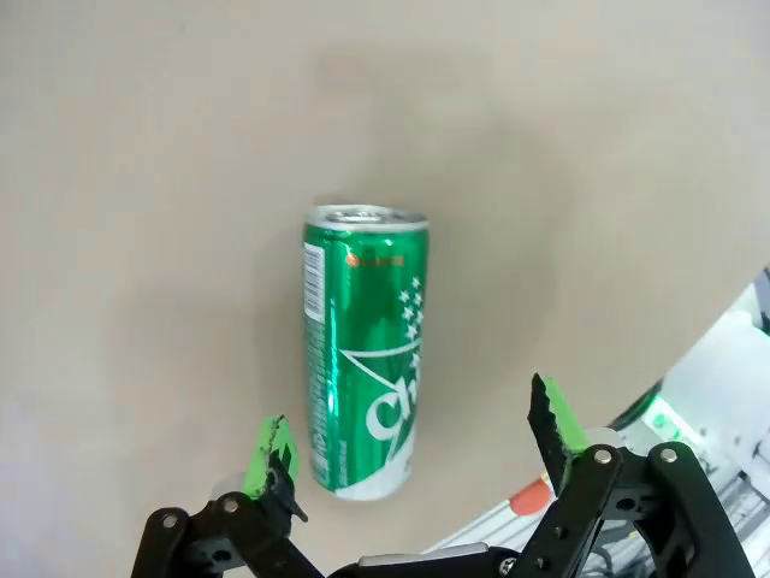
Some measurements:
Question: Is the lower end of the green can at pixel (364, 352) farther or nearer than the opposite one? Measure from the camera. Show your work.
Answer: Ends: lower (358, 500); upper (371, 205)
Axis, upper to lower (right, down, forward): (-0.06, 0.95, 0.30)
Result: Farther.

